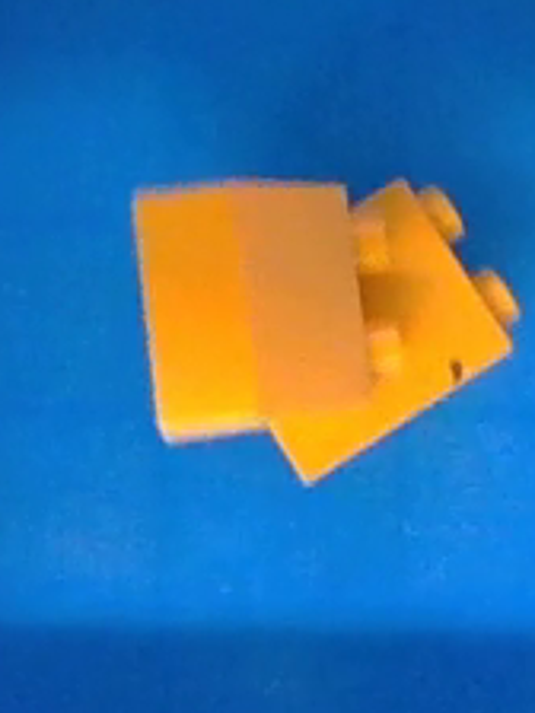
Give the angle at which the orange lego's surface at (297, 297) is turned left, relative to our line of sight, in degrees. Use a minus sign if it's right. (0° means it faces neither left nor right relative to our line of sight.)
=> -48
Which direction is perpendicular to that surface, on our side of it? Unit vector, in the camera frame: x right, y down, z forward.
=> [0.72, -0.07, -0.69]
